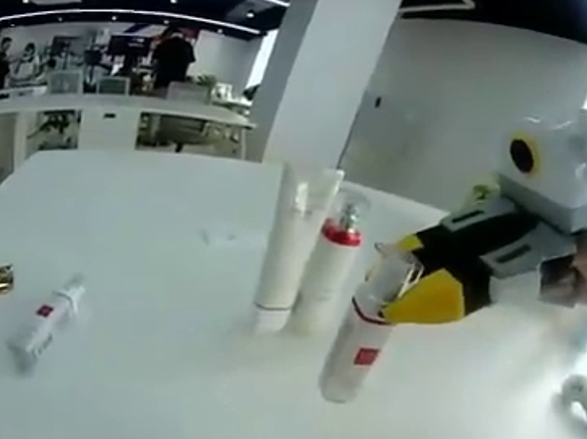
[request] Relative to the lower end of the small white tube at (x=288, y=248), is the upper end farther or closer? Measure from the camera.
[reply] closer
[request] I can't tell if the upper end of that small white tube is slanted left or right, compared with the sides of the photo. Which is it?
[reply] right
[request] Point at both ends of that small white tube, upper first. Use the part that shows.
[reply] (x=315, y=162) and (x=263, y=335)
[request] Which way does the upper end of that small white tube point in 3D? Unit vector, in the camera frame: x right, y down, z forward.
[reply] x=0.27, y=-0.91, z=-0.30
